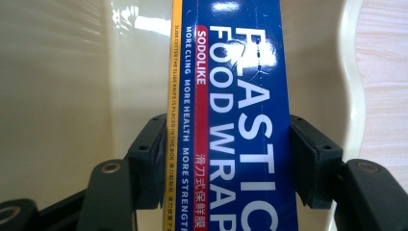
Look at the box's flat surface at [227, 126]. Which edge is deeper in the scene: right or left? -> the right edge
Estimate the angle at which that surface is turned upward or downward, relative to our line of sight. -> upward by 8°
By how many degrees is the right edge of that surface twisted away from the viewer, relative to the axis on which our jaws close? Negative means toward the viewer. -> 4
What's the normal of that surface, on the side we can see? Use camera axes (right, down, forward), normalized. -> x=0.07, y=-0.18, z=-0.98
